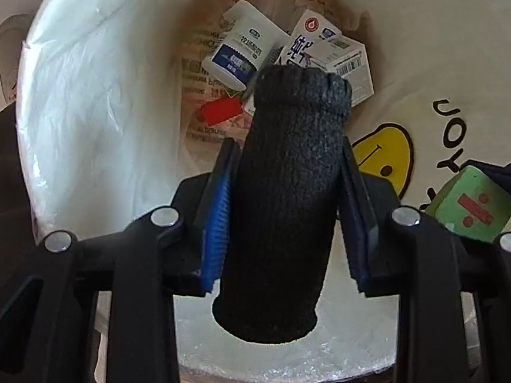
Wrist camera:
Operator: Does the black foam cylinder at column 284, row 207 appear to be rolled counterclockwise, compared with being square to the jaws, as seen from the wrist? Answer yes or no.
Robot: no
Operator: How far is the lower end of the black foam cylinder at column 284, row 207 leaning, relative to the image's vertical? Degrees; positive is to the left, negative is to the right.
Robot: 10
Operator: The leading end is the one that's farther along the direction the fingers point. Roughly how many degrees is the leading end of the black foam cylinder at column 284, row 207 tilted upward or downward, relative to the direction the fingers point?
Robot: upward by 56°
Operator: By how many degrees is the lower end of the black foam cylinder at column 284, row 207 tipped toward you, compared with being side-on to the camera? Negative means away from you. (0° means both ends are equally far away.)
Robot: -5
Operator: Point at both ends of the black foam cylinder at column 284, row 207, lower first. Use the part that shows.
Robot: column 258, row 343 and column 309, row 67
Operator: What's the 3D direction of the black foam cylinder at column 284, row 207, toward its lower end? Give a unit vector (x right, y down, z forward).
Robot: [-0.19, 0.98, 0.05]
